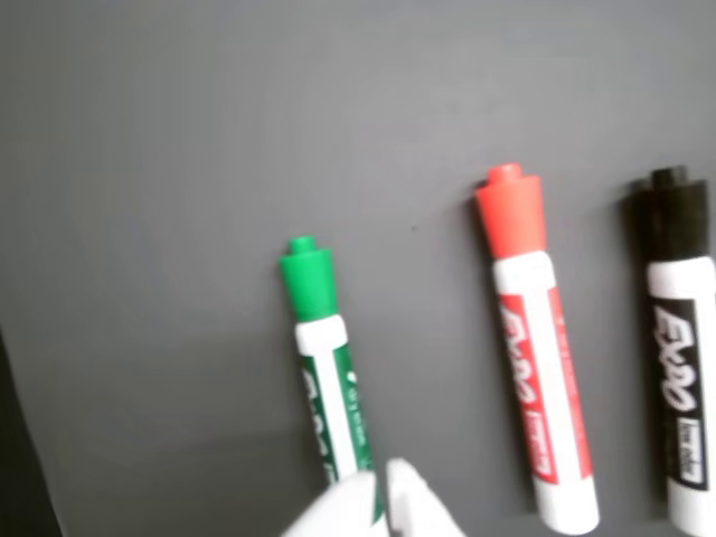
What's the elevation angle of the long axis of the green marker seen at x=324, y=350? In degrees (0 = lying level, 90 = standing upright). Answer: 6°
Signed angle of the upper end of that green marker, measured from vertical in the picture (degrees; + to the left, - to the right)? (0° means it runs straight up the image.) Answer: 12
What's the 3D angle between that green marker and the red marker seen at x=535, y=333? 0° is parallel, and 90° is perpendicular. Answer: 7°
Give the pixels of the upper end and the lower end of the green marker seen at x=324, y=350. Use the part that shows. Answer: x=301, y=236 and x=350, y=477
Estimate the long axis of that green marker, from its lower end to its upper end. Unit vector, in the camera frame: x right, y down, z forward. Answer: (-0.20, -0.98, 0.01)
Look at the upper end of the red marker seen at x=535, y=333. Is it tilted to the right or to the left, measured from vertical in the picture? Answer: left
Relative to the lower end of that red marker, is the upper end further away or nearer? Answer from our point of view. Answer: nearer
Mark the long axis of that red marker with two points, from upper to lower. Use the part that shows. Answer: x=507, y=164 and x=566, y=534
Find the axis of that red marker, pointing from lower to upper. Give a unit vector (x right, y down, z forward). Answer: (-0.21, -0.97, -0.11)
